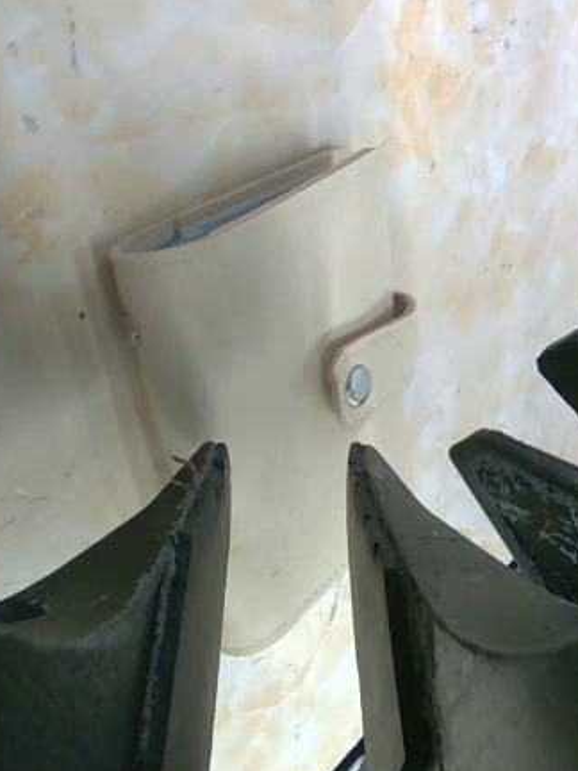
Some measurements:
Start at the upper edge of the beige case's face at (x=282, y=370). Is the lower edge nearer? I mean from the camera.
No.
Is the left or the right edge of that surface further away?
The right edge.
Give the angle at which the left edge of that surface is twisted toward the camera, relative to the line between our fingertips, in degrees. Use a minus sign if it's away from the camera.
47
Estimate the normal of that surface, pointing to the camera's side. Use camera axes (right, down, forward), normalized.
(0.73, 0.26, -0.63)
